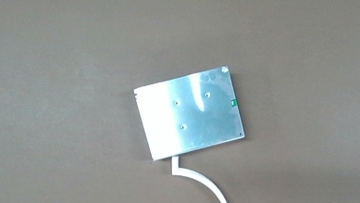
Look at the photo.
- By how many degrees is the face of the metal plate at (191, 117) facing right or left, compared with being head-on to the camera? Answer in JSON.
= {"direction": "left", "degrees": 1}
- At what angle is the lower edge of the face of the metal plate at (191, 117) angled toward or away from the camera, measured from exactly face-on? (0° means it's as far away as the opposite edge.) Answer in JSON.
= {"direction": "toward", "degrees": 3}
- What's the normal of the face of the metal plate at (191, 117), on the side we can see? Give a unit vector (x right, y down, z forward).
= x=-0.05, y=-0.10, z=-0.99
